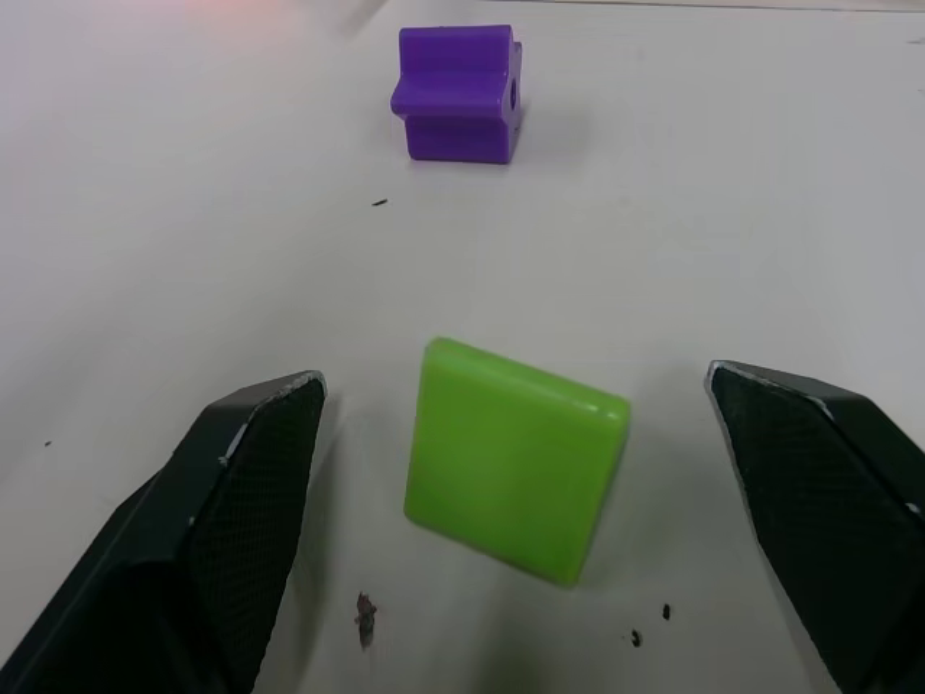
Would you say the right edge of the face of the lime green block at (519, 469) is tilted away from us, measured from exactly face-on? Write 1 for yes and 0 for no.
0
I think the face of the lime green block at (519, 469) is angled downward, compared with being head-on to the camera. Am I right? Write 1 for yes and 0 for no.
1
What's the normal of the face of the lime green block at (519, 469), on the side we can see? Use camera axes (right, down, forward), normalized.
x=-0.33, y=0.28, z=-0.90
